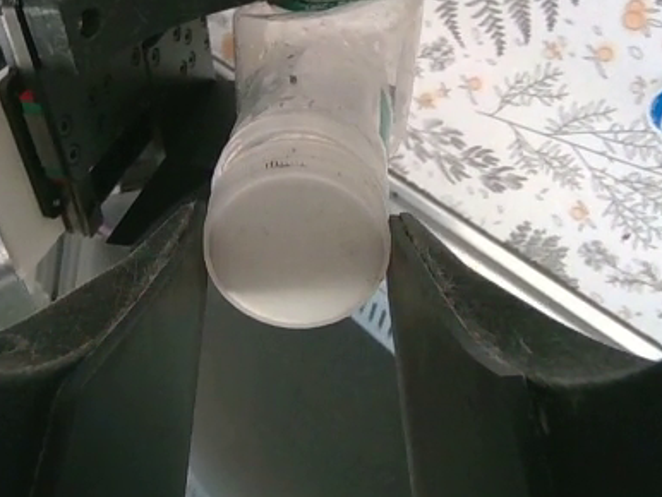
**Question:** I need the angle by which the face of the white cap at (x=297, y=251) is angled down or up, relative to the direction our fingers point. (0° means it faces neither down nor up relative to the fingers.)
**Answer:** Up by 23 deg

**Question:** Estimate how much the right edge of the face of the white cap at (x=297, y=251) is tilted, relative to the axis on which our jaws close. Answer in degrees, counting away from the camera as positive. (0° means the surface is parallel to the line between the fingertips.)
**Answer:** 1

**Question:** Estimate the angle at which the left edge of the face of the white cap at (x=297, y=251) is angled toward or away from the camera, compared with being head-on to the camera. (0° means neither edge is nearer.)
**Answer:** 0 deg

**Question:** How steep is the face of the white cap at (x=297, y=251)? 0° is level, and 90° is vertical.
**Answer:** 50 deg

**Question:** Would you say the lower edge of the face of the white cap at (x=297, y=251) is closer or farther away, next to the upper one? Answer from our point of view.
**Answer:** Farther away

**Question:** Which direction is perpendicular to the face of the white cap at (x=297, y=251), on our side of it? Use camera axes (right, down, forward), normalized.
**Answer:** x=0.04, y=0.59, z=-0.80

